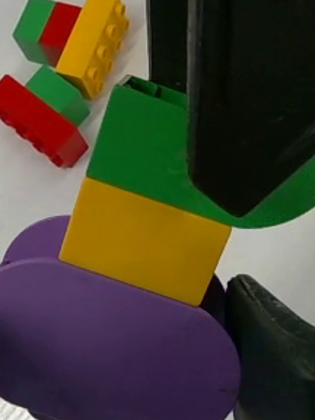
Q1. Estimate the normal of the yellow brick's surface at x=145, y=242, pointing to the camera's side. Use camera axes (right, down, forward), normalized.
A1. (-0.04, 0.31, -0.95)

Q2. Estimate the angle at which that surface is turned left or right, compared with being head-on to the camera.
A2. Left by 4 deg.

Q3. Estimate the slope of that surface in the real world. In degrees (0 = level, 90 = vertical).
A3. 35 deg.

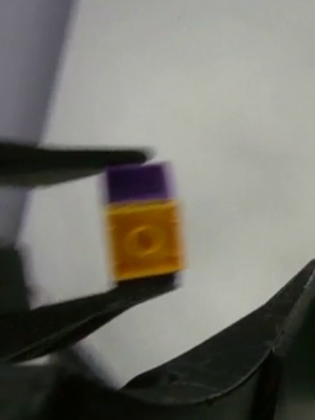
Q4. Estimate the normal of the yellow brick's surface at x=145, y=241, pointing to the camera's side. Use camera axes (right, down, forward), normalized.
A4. (0.09, 0.13, -0.99)

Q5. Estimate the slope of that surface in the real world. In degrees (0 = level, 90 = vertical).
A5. 63 deg.

